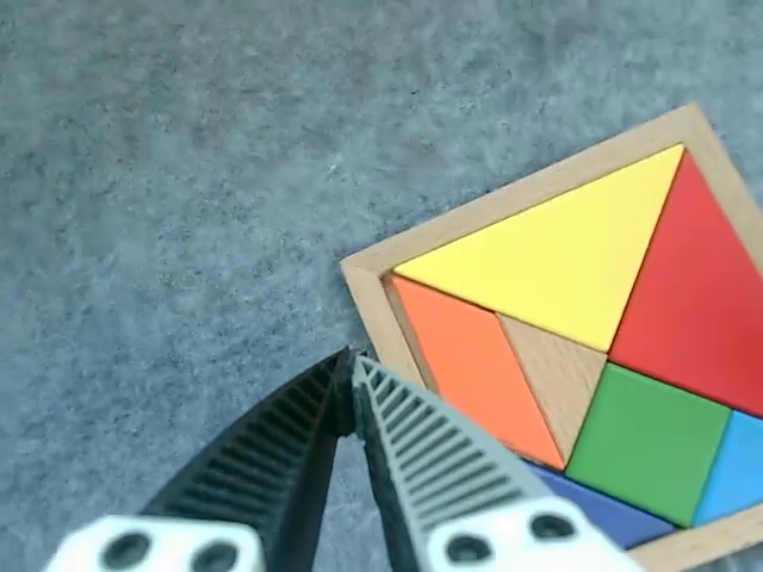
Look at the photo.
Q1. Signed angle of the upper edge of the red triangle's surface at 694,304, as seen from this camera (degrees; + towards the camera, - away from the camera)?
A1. -9

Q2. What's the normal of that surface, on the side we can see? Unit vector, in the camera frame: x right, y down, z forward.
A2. x=-0.13, y=-0.17, z=-0.98

